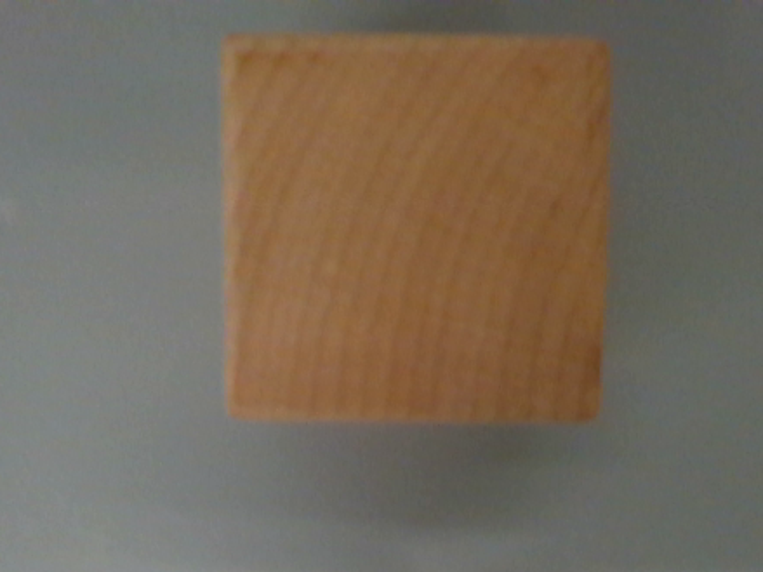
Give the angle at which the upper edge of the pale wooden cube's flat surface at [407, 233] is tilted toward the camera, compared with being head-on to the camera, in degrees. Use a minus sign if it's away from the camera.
-3
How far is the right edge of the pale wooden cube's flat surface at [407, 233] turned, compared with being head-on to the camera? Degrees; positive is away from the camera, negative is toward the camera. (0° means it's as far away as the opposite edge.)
3
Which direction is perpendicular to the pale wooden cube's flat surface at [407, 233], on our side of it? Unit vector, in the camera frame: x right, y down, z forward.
[0.02, -0.01, -1.00]
